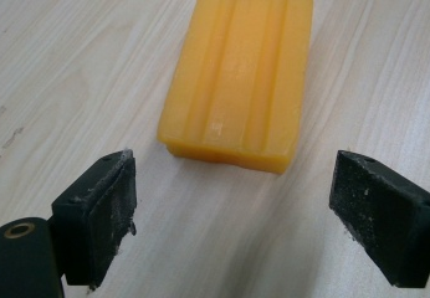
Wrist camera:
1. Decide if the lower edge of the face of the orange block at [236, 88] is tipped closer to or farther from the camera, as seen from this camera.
Closer
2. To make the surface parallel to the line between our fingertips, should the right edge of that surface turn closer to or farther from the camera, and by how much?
Turn it farther from the camera by 8°
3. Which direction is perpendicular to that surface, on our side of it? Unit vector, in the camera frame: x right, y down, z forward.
[-0.12, -0.30, -0.95]
